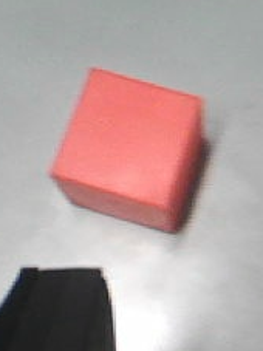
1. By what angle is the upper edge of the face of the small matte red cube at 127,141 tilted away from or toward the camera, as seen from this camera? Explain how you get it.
Normal (right, down, forward): x=-0.13, y=-0.26, z=-0.96
Result: 18° away.
